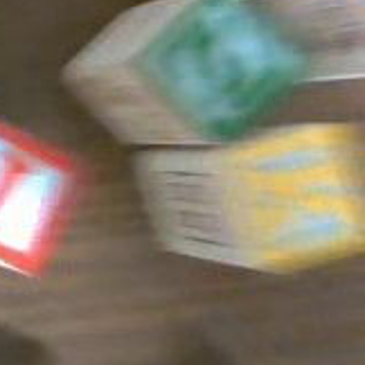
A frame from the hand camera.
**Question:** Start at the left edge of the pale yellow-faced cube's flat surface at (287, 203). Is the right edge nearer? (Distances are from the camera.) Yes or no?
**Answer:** No

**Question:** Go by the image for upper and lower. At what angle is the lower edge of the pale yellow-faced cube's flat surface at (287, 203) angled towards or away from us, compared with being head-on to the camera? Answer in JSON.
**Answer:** {"direction": "away", "degrees": 10}

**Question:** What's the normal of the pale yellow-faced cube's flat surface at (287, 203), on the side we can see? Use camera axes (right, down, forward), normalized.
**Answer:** [0.54, 0.12, -0.84]

